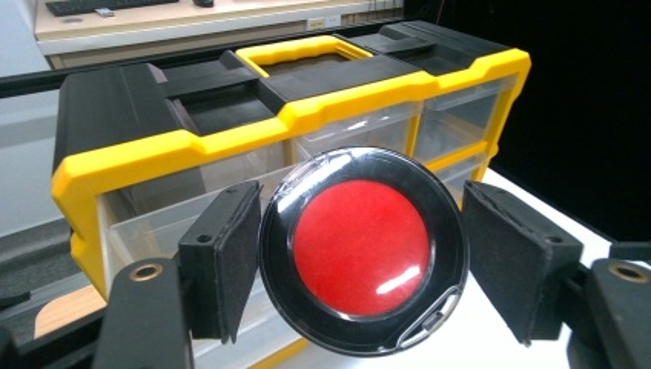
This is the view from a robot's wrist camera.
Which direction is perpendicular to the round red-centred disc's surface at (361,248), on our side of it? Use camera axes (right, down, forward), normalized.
(0.01, -0.31, -0.95)
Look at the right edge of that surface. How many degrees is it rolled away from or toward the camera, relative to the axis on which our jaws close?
Away by 1 degree.
